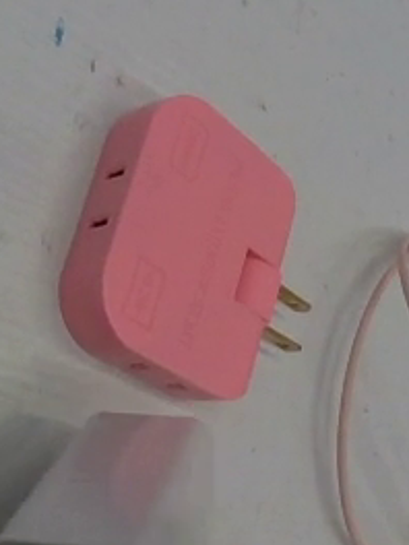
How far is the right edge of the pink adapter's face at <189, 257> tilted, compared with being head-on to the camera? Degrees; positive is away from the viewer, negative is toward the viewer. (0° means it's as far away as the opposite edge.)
43
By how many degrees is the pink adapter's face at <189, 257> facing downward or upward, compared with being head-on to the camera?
7° up
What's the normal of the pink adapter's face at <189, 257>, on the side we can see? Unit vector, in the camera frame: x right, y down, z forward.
x=0.70, y=-0.08, z=-0.71
